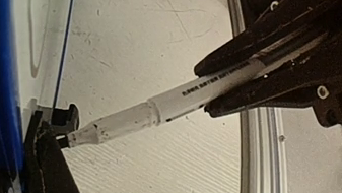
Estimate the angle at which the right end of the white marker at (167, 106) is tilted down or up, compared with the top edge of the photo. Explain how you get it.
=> Ends: right (263, 62); left (67, 140)
Result: 22° up.
